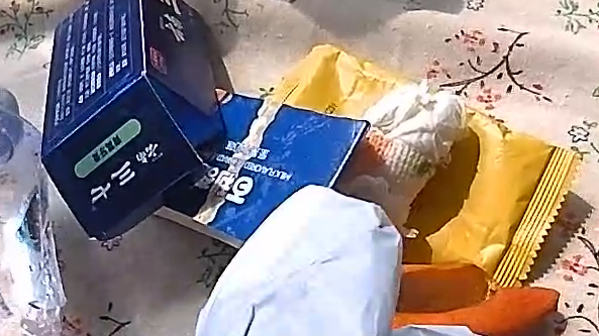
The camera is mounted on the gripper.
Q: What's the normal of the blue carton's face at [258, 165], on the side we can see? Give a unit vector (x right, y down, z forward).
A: x=-0.45, y=-0.51, z=-0.73
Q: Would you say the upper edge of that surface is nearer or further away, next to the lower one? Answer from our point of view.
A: Further away.
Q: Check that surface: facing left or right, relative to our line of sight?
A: Left.
